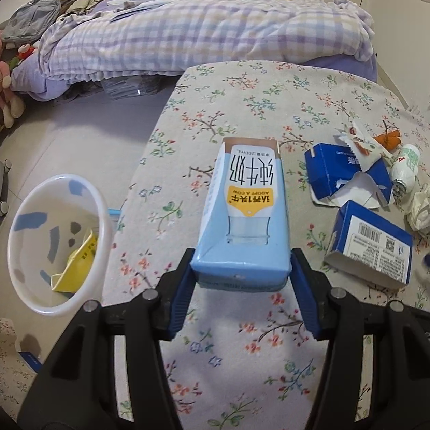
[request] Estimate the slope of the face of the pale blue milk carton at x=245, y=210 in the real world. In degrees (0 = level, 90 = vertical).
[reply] 13 deg
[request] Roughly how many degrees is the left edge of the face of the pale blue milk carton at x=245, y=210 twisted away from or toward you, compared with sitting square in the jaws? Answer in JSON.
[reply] {"direction": "toward", "degrees": 2}
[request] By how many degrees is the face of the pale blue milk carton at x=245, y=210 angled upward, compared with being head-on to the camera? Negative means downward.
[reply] 40
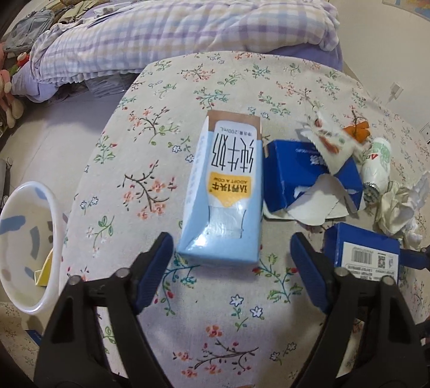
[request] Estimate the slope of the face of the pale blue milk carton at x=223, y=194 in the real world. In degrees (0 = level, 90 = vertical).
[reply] 3 deg
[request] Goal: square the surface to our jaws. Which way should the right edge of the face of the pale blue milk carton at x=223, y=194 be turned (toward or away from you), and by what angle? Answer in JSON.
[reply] {"turn": "toward", "degrees": 6}
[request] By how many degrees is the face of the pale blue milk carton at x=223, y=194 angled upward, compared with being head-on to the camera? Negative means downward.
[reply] 24
